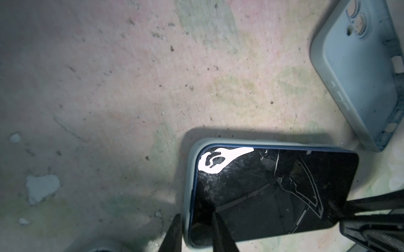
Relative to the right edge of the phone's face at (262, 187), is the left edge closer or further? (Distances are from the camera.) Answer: Closer
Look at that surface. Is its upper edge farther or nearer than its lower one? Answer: Nearer
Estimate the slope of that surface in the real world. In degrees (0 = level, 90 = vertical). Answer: 5 degrees
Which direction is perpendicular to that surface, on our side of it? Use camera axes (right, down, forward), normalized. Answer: [0.28, 0.12, -0.95]
